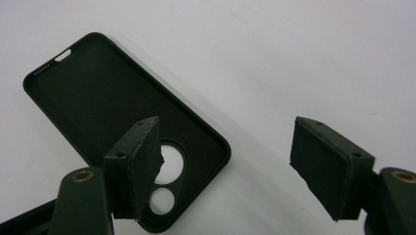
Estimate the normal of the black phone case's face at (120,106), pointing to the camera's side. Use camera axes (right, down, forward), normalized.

x=0.03, y=-0.36, z=-0.93

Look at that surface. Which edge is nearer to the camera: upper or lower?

lower

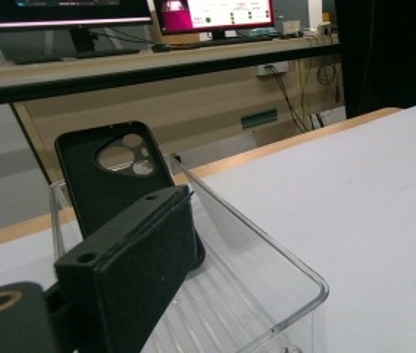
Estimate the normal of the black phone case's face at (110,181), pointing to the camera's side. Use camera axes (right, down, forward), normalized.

x=0.08, y=-0.58, z=-0.81

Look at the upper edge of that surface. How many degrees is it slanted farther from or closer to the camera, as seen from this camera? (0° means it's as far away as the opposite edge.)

farther by 35°

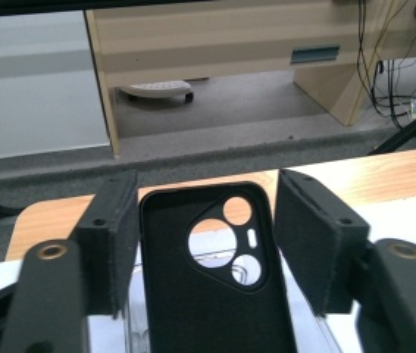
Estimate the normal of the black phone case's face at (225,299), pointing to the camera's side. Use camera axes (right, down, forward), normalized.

x=0.13, y=-0.47, z=-0.87

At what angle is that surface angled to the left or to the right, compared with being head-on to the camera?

right by 10°

